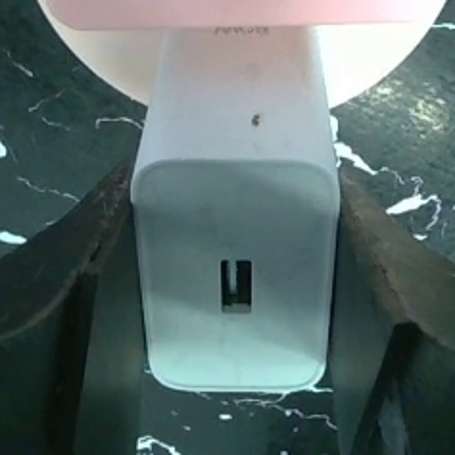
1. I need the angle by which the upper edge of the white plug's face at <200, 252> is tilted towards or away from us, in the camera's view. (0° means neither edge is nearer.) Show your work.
Normal (right, down, forward): x=-0.06, y=0.55, z=-0.83
Result: towards by 35 degrees
